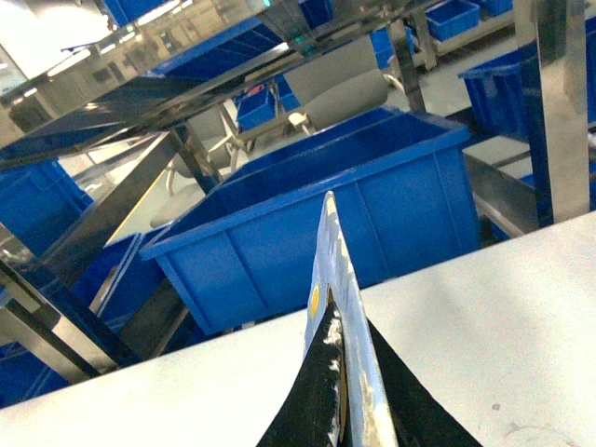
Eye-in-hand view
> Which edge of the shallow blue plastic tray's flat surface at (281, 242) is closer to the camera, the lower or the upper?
The upper edge.
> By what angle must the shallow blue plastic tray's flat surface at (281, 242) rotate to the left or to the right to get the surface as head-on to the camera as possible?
Turn it 8° to the right.
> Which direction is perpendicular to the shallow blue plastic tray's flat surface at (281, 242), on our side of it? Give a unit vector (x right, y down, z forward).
(-0.08, 0.41, -0.91)
